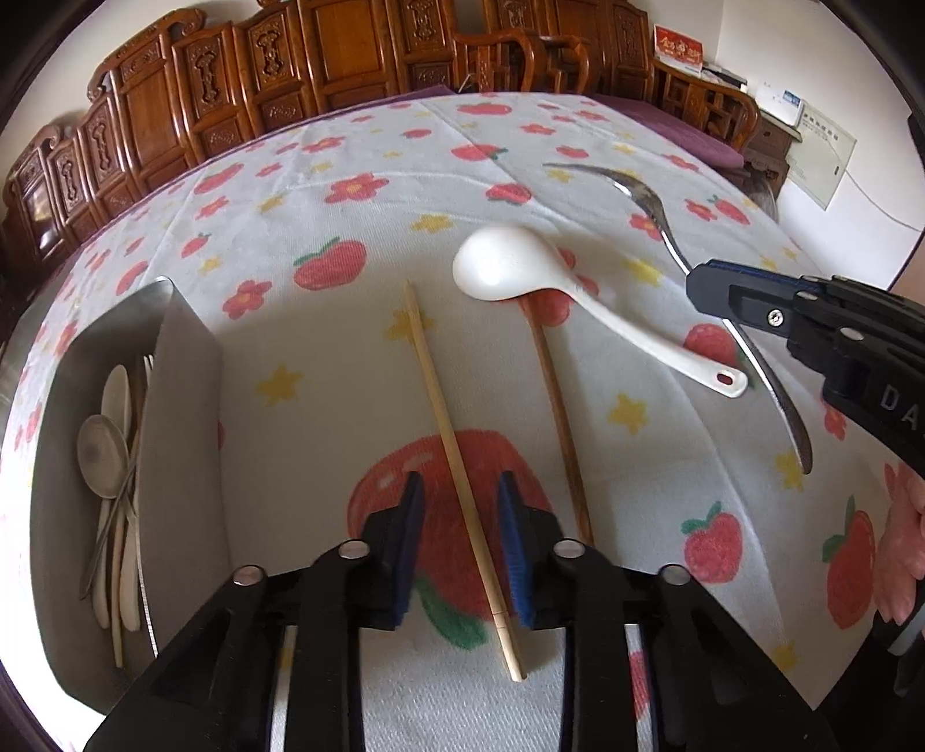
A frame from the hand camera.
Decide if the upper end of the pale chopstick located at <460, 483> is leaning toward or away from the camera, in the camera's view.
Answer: away
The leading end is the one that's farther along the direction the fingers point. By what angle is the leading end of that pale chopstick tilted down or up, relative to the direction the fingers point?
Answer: 45 degrees up
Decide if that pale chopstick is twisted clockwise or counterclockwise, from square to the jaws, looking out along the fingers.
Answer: counterclockwise
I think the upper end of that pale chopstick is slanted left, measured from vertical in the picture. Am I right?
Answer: yes
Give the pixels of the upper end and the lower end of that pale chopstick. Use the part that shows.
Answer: <405, 280> and <521, 681>
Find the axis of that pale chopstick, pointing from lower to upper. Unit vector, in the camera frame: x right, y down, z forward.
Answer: [-0.27, -0.81, 0.52]
